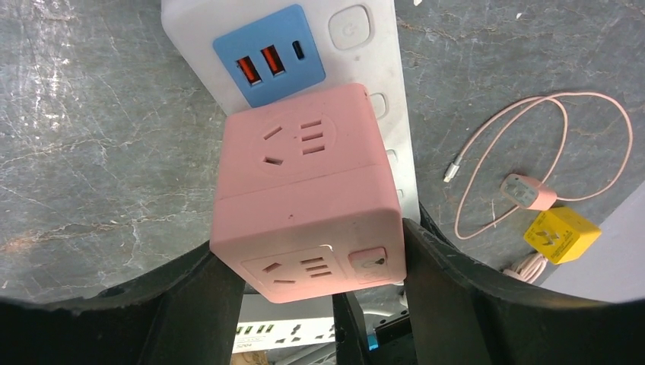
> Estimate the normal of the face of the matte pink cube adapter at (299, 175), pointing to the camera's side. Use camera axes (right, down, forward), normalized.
x=-0.21, y=-0.61, z=-0.77
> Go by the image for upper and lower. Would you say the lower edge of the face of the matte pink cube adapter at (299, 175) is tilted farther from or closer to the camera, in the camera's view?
closer
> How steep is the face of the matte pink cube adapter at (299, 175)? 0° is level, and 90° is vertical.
83°
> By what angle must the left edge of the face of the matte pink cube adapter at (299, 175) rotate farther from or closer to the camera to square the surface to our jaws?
turn it 12° closer to the camera
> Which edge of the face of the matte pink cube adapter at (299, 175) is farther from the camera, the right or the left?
left
